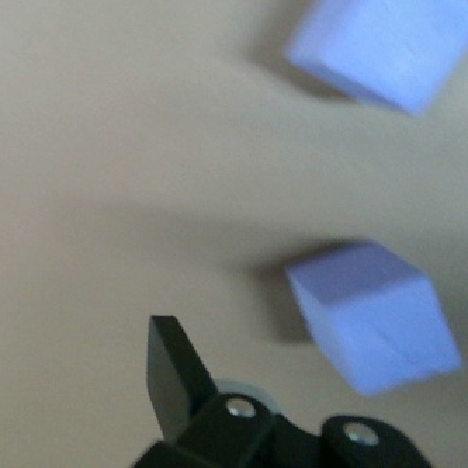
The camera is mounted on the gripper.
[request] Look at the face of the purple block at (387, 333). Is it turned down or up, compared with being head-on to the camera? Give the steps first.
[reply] Normal (right, down, forward): (0.26, 0.30, -0.92)
Result: down
